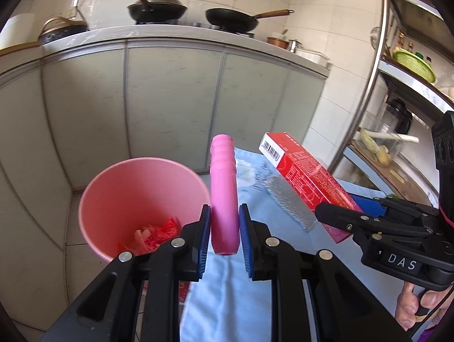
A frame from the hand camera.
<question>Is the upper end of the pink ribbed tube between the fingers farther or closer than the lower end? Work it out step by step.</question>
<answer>Ends: upper column 221, row 134; lower column 226, row 255
Axis, lower to upper (right, down, forward): (-0.04, -0.83, 0.55)
Result: Farther.</answer>
